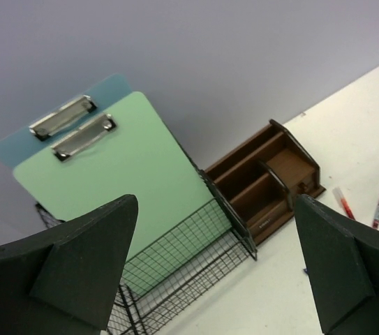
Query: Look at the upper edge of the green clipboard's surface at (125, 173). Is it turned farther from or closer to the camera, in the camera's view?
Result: Closer to the camera.
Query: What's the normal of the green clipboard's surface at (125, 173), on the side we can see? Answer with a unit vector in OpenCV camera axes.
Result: x=0.27, y=0.20, z=-0.94
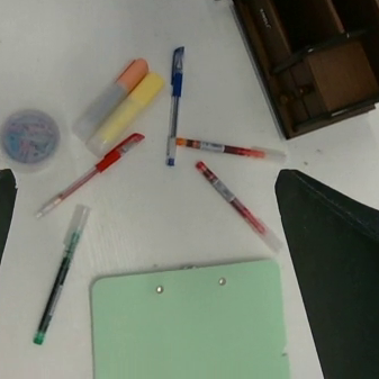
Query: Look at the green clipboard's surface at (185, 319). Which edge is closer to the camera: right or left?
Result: The left edge.
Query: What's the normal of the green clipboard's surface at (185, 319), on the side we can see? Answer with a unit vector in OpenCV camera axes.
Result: x=0.34, y=-0.04, z=-0.94
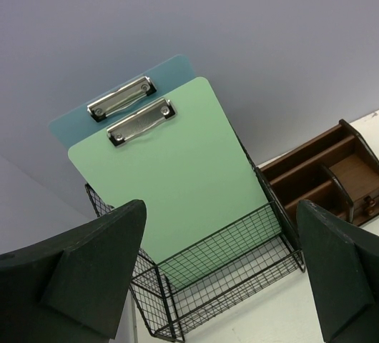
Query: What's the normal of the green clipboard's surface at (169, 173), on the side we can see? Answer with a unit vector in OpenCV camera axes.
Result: x=0.11, y=0.30, z=-0.95
